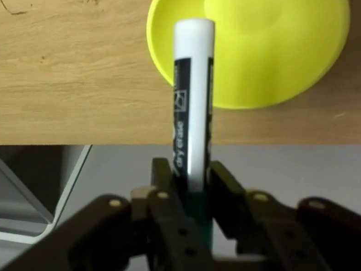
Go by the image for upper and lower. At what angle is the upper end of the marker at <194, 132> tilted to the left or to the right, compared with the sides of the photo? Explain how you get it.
Ends: upper <191, 18>; lower <196, 243>
Result: to the left by 1°
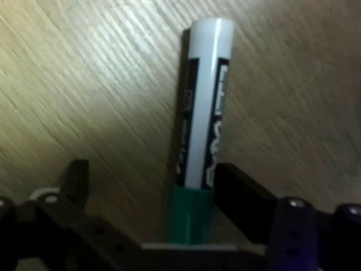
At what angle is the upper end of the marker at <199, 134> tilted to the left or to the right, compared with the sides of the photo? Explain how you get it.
Ends: upper <214, 18>; lower <186, 244>
Result: to the right by 7°
